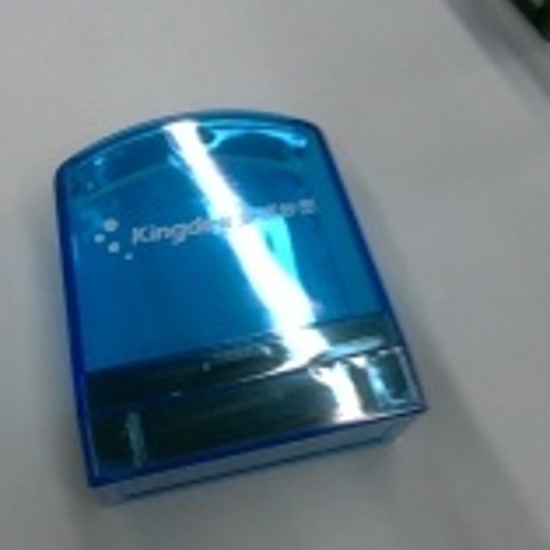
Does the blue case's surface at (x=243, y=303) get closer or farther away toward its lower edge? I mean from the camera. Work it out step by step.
Normal (right, down, forward): x=0.07, y=-0.36, z=-0.93
Result: closer
